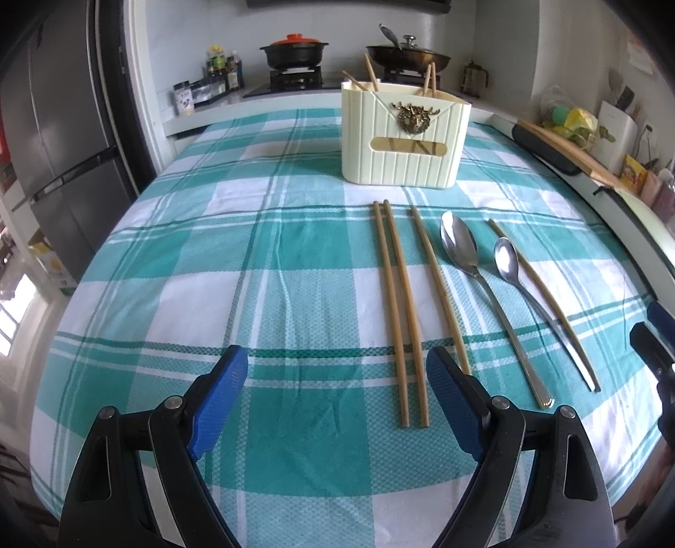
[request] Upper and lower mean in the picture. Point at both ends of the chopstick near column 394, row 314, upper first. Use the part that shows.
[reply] column 375, row 201 and column 406, row 427
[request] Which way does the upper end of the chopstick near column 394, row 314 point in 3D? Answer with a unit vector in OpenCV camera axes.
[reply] (0.01, -0.74, 0.67)
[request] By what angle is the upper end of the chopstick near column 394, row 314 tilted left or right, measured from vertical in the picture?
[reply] 8° left
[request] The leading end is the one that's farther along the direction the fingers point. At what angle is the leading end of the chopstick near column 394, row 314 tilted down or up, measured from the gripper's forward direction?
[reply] 34° up
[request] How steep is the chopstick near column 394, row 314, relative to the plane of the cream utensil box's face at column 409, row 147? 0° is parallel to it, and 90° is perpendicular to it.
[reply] 90°
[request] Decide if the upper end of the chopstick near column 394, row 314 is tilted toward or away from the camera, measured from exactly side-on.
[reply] away from the camera
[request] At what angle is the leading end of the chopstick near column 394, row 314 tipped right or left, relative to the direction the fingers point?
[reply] 1° right
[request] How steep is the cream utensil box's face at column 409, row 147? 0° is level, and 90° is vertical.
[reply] 90°
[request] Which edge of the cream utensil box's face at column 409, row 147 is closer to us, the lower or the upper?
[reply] the upper edge
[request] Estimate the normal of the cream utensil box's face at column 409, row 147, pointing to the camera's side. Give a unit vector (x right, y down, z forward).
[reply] (-0.01, 0.75, -0.66)
